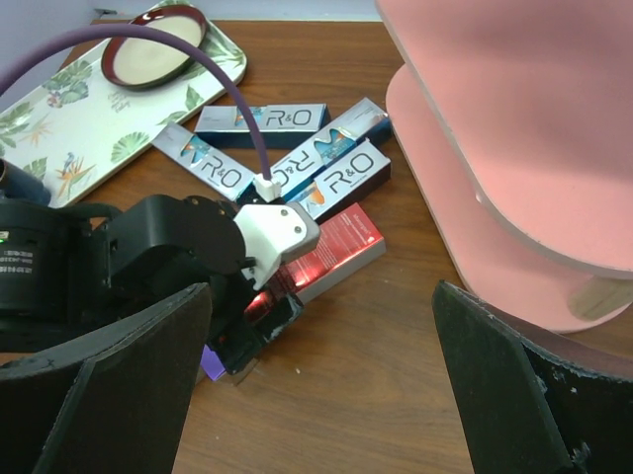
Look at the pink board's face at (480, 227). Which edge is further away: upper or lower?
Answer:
The upper edge.
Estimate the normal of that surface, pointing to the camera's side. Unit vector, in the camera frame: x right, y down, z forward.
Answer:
[-0.25, -0.40, -0.88]
